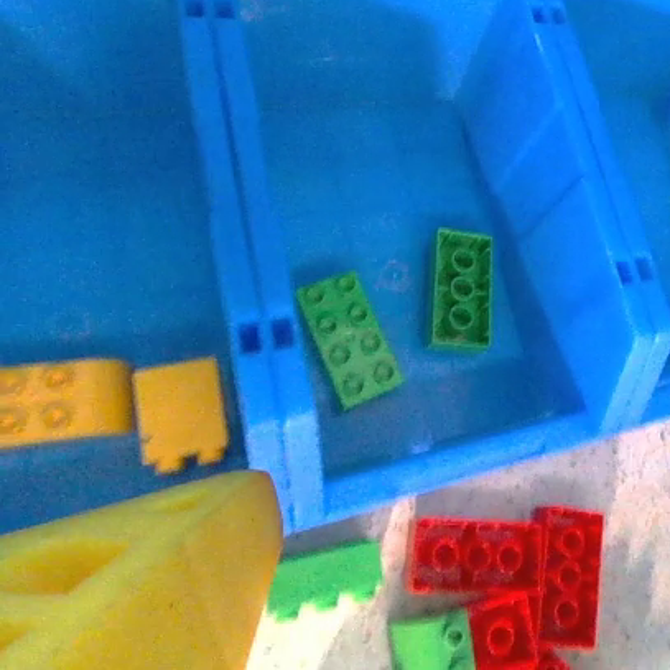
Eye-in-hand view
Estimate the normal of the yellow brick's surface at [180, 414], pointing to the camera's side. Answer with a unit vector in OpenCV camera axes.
[0.08, -0.22, -0.97]

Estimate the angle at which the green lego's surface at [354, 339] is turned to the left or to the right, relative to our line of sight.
6° right

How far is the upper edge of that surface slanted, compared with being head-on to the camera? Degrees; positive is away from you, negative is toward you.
12

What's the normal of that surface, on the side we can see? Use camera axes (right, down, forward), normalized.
[0.07, -0.22, -0.97]

